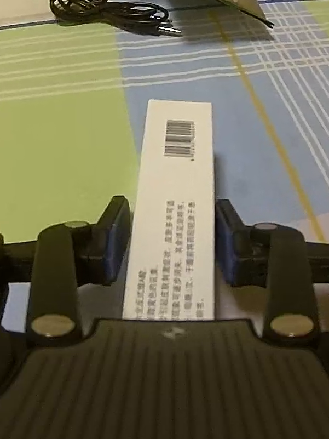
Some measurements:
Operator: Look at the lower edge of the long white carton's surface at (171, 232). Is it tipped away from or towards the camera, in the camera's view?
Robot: Towards.
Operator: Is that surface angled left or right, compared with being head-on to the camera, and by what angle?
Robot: Right by 1 degree.
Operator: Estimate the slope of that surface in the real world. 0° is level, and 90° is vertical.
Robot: 1 degree.
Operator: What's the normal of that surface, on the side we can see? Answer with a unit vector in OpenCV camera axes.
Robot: x=0.00, y=-0.47, z=-0.88
